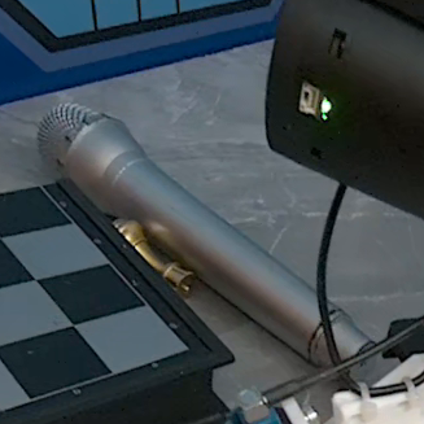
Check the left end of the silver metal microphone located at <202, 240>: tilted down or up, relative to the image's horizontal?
Up.
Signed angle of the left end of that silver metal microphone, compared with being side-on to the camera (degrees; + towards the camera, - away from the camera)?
-36
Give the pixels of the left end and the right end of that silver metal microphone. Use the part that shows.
<44, 115> and <335, 346>
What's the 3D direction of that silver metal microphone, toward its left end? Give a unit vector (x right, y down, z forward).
(-0.66, -0.47, 0.58)
